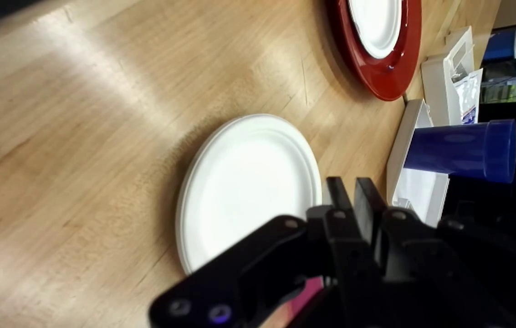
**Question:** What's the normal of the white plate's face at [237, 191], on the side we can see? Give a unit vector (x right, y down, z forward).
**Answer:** x=0.70, y=0.10, z=-0.70

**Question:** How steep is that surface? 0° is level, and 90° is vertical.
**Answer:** 3°.

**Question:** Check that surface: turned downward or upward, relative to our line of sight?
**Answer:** Down.

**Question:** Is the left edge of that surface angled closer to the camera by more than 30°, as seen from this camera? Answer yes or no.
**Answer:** Yes.

